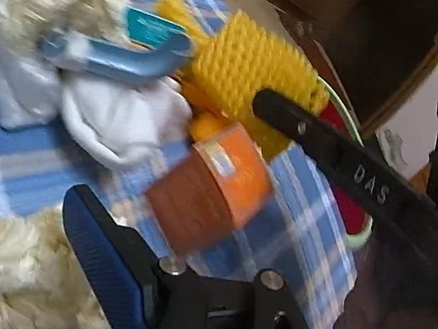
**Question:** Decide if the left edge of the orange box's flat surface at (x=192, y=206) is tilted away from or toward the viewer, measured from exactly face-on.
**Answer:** Away from the viewer.

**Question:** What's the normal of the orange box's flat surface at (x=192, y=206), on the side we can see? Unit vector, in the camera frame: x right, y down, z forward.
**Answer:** (-0.54, 0.27, -0.79)

